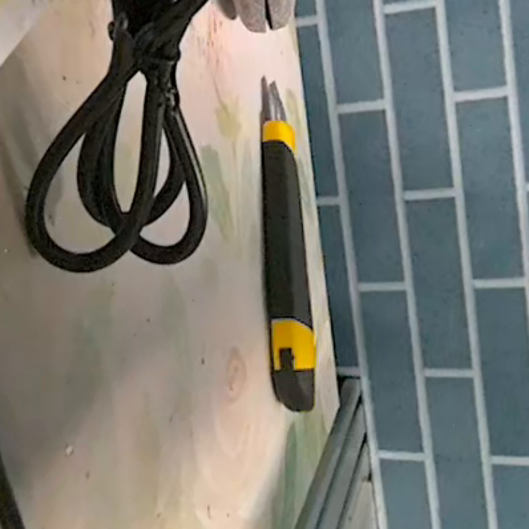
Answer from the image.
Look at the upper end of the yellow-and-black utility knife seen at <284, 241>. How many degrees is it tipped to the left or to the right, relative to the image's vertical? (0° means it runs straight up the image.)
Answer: to the left by 4°
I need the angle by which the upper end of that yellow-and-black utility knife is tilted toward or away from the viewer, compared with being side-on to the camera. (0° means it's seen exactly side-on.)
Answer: away from the viewer by 6°
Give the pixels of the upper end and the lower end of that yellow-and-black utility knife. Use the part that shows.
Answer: <272, 78> and <296, 411>
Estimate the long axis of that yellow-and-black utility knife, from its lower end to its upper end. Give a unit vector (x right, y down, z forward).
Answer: [-0.07, -0.99, 0.08]
